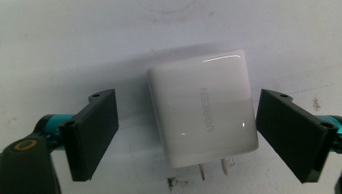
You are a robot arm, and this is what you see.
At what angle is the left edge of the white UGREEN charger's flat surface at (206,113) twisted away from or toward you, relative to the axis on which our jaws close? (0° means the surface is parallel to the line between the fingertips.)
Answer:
1° toward me
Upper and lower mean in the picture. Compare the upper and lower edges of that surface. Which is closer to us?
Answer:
the upper edge
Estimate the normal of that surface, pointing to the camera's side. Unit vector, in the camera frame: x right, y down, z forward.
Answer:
(0.02, 0.09, -1.00)
